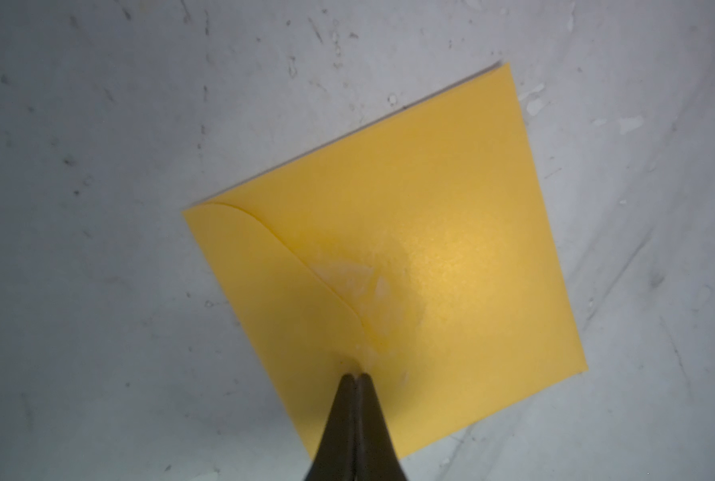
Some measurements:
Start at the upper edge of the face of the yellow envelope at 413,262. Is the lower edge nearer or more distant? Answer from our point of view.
more distant
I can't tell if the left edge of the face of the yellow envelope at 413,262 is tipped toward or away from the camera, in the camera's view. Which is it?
toward
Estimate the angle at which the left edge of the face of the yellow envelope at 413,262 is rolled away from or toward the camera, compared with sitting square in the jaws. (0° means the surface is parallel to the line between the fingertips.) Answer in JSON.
{"direction": "toward", "degrees": 5}
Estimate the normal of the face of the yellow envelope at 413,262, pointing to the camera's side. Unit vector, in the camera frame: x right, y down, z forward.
(0.09, 0.17, -0.98)
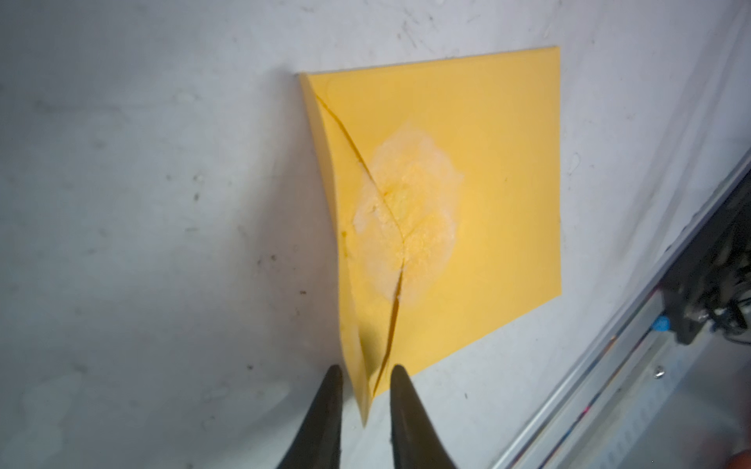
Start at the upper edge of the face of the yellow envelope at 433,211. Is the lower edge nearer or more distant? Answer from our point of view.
more distant
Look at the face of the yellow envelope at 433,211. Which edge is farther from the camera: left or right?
right
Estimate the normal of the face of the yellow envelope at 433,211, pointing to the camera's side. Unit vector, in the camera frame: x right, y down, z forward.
(0.42, 0.20, -0.89)
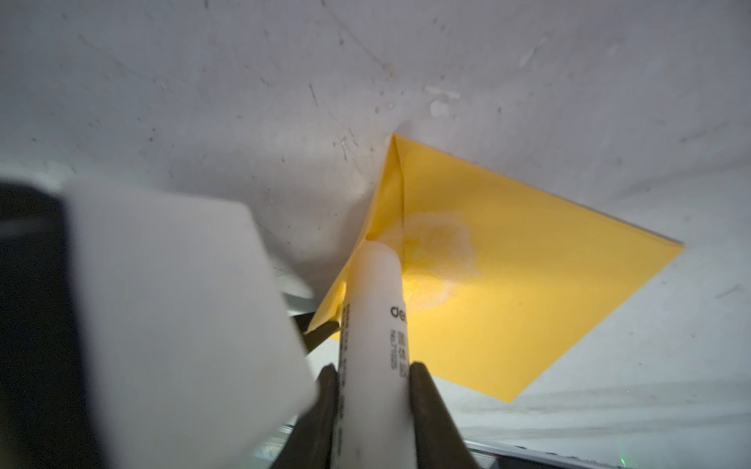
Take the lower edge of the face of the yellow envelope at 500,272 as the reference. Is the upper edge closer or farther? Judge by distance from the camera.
closer
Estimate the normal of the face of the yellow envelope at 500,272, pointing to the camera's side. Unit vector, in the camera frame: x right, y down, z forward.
(-0.14, 0.56, -0.82)
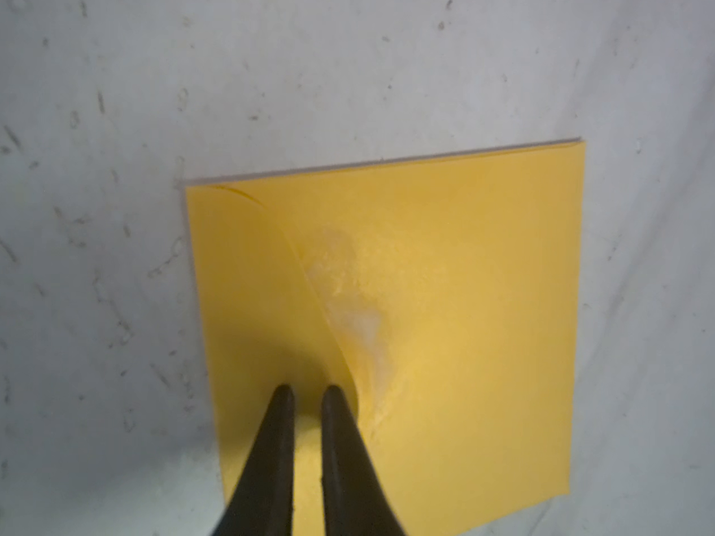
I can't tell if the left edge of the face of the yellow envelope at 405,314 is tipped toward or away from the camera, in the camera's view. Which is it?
toward
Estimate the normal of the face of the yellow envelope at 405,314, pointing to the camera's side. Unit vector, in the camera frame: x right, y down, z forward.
(0.36, 0.32, -0.87)
